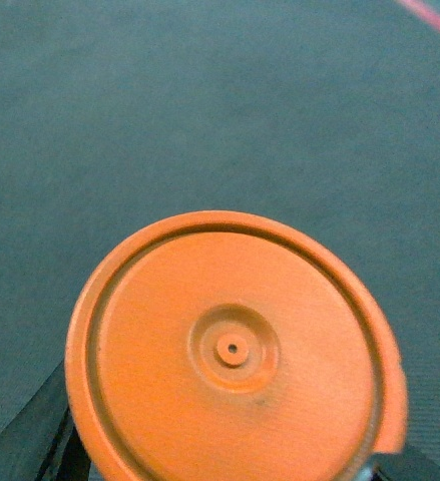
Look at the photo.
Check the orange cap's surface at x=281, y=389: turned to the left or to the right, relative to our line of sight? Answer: Right.
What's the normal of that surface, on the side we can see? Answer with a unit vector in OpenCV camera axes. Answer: [0.19, -0.27, -0.94]
